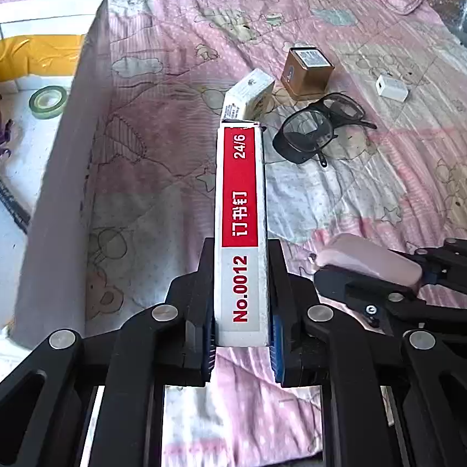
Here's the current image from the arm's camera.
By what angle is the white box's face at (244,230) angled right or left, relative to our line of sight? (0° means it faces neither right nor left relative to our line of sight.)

Left by 6°

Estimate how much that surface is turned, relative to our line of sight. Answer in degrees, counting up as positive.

20

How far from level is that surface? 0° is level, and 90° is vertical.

17°

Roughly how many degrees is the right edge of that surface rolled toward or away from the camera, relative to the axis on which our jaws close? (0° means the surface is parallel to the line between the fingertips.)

Toward by 7°

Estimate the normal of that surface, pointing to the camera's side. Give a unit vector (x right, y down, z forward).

(-0.12, -0.33, -0.94)

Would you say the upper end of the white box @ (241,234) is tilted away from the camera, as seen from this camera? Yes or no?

Yes

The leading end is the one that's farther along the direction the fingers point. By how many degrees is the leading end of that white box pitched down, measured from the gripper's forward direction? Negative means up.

-43

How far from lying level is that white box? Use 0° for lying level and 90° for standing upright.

7°

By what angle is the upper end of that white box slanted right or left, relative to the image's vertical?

0°

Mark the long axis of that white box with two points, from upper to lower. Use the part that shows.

(241,122) and (241,346)

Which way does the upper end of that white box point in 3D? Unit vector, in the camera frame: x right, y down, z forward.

(0.01, -0.94, 0.33)

